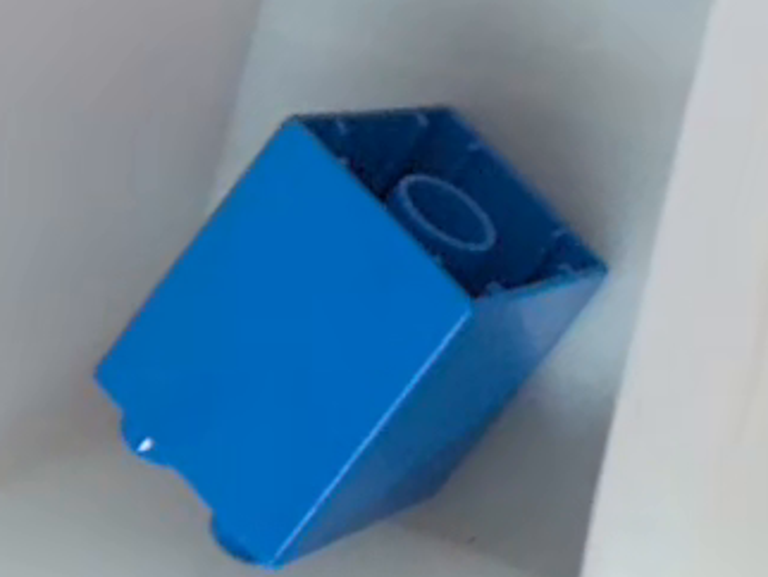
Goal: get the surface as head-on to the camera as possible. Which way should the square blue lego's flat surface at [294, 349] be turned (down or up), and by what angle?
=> Turn it 9 deg up
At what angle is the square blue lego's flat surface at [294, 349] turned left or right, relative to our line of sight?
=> 37 deg left
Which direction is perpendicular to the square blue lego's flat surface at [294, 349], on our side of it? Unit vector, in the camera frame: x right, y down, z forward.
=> [-0.57, 0.11, -0.82]
